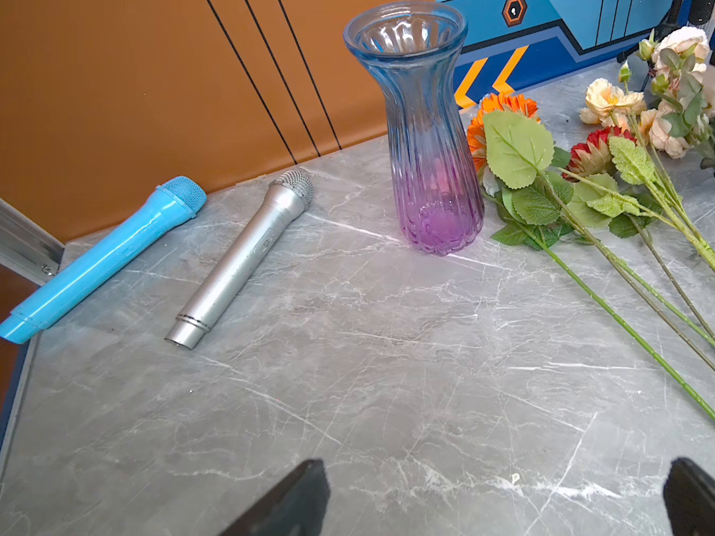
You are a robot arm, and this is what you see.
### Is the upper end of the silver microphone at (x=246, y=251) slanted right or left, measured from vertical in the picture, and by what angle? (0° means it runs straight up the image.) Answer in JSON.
{"direction": "right", "degrees": 37}

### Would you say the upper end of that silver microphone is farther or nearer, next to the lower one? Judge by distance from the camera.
farther

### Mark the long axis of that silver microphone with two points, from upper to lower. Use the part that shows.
(x=306, y=171) and (x=177, y=344)

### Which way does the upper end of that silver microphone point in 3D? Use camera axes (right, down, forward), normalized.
x=0.44, y=-0.81, z=0.39

